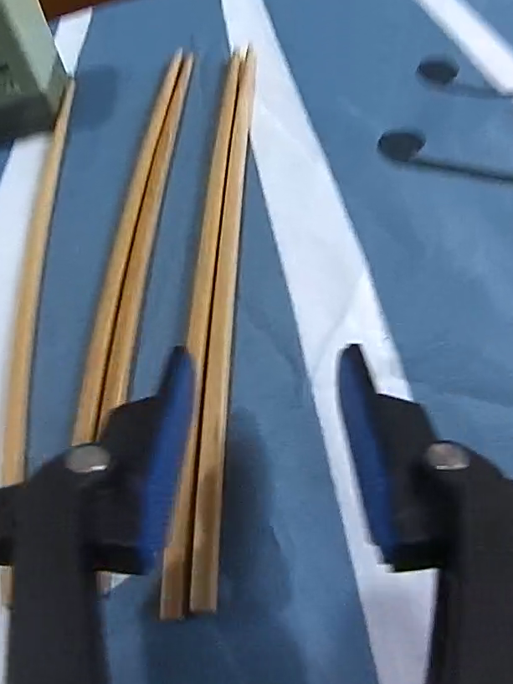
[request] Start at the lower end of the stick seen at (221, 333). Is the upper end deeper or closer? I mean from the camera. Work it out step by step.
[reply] Ends: upper (249, 52); lower (202, 612)
Axis, lower to upper (right, down, forward): x=0.04, y=-0.88, z=0.47
Result: deeper
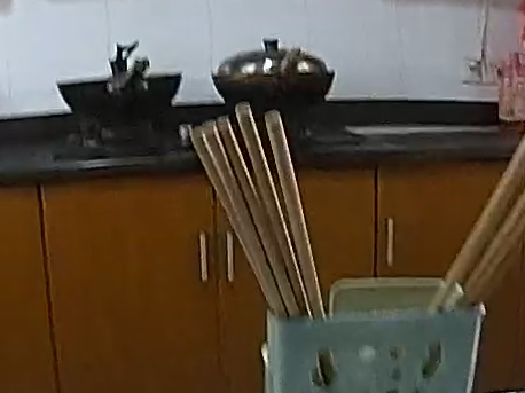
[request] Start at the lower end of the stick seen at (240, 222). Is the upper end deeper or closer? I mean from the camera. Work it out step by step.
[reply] Ends: upper (198, 126); lower (281, 318)
Axis, lower to upper (right, down, forward): x=-0.33, y=-0.82, z=-0.47
Result: closer
